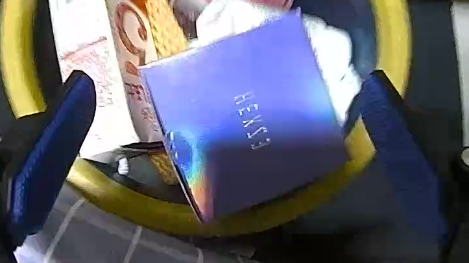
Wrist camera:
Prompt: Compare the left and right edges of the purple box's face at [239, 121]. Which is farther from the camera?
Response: right

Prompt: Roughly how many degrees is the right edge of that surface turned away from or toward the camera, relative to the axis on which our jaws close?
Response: away by 6°

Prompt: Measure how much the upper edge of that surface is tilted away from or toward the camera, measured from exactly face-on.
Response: toward by 6°

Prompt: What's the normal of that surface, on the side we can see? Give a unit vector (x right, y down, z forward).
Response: x=0.15, y=0.13, z=-0.98

